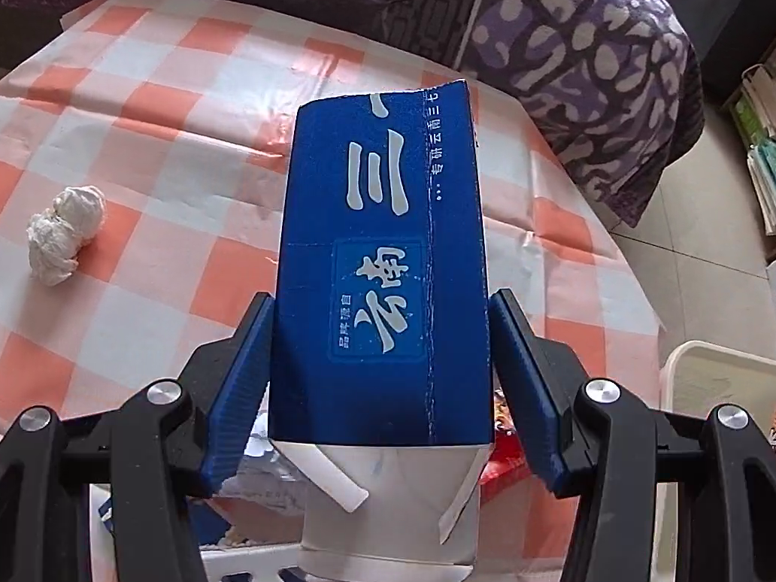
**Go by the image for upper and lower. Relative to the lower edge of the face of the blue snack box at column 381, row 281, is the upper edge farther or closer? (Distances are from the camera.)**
farther

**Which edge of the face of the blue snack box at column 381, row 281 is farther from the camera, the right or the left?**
left

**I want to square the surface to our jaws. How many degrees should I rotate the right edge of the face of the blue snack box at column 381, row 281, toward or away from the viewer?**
turn it away from the viewer by 9 deg

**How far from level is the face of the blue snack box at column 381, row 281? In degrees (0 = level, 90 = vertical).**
21 deg

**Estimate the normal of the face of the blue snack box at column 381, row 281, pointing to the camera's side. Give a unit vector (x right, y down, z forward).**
x=-0.14, y=-0.30, z=-0.94

